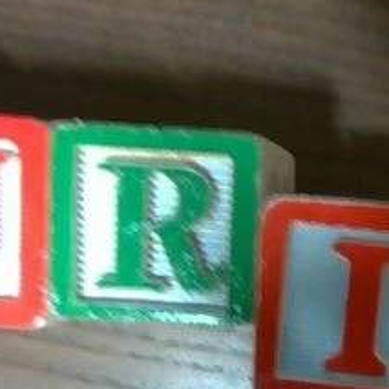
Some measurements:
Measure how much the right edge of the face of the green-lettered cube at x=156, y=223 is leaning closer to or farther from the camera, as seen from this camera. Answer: 21 degrees closer
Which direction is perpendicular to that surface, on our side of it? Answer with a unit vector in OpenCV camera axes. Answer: (-0.30, -0.02, -0.95)
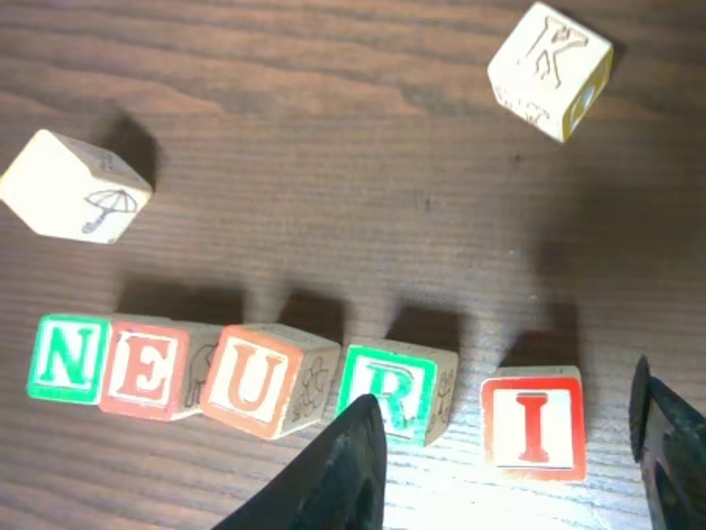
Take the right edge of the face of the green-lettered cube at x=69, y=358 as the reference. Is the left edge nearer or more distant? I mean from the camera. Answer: More distant
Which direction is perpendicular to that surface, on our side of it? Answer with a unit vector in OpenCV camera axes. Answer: (-0.39, -0.11, -0.91)
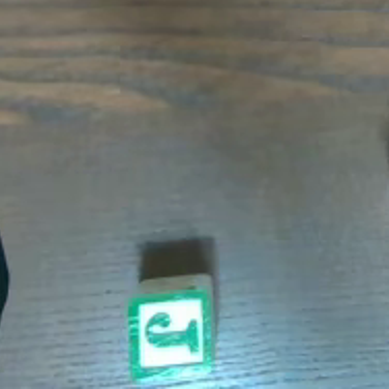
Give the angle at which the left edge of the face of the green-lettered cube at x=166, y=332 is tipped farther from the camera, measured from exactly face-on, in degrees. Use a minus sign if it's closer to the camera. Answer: 6
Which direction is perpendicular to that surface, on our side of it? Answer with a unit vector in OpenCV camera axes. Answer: (-0.07, -0.01, -1.00)
